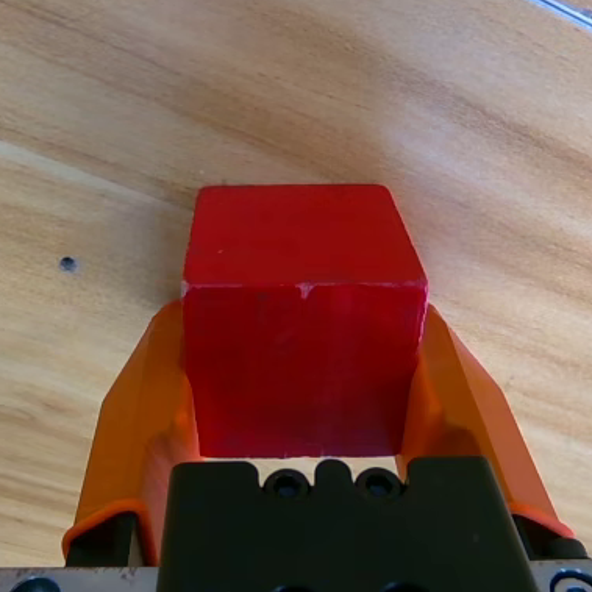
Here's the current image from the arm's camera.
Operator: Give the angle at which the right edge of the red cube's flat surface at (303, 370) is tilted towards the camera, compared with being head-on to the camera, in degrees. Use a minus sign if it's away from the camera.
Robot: -5
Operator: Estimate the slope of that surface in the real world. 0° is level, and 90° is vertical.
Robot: 1 deg.
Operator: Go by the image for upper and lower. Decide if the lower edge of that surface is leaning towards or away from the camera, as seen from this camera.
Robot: Away from the camera.
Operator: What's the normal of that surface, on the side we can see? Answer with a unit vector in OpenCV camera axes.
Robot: x=0.06, y=0.56, z=-0.82
